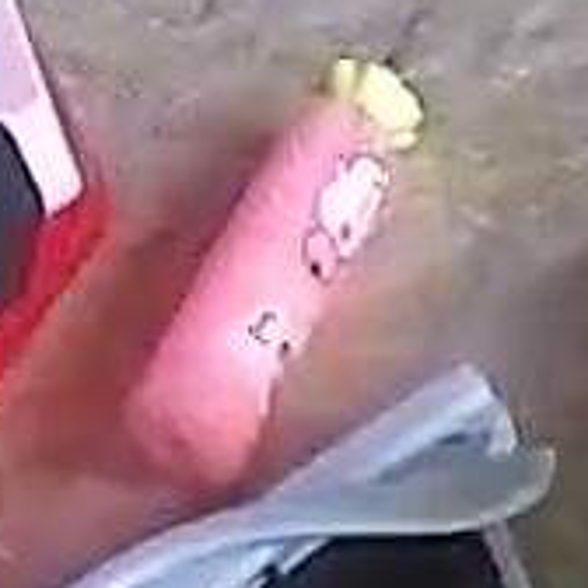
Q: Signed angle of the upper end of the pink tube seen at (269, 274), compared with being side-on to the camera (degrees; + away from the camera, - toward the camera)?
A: 30
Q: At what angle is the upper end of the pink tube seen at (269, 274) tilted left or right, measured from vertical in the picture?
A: right by 29°
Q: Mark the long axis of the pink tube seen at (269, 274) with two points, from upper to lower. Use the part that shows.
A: (389, 69) and (156, 483)
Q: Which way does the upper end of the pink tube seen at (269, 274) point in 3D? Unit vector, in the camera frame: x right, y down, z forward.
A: x=0.45, y=-0.74, z=0.49
